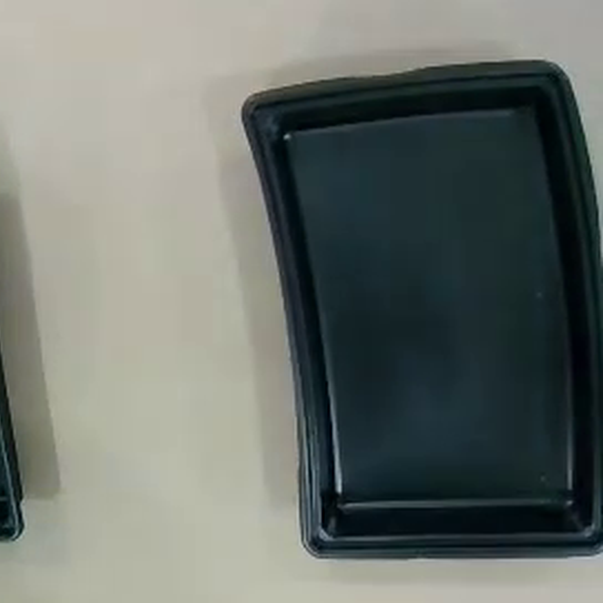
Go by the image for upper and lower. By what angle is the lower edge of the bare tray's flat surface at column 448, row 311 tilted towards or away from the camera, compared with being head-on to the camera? away by 4°
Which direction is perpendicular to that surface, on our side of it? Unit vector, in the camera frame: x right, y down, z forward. (-0.10, 0.07, -0.99)
